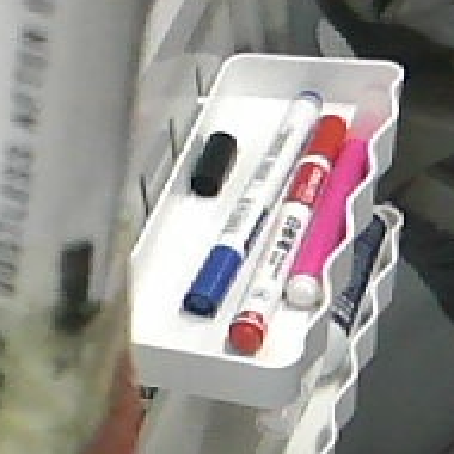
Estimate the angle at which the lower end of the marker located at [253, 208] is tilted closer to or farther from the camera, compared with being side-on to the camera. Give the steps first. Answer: Ends: lower [195, 315]; upper [315, 93]
Axis, upper to lower (right, down, forward): [-0.34, 0.65, -0.68]
Result: 45 degrees closer.
